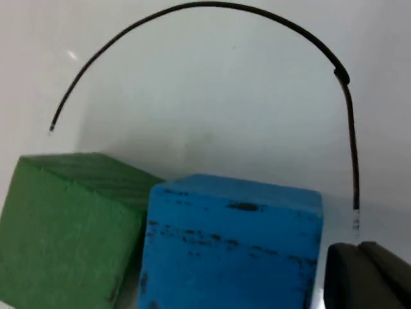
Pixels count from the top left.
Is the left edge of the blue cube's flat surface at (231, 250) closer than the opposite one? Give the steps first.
Normal (right, down, forward): x=-0.28, y=-0.03, z=-0.96
Result: no
